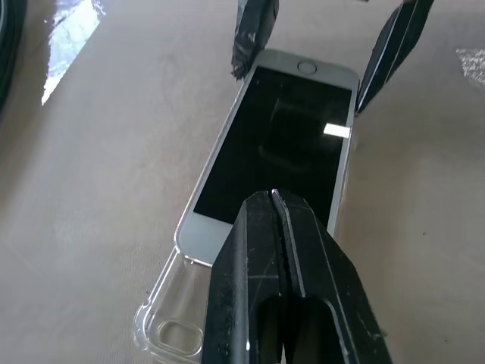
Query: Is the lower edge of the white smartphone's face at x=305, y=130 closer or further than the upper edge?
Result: closer
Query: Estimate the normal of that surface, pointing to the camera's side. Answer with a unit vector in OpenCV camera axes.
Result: x=0.03, y=-0.49, z=-0.87
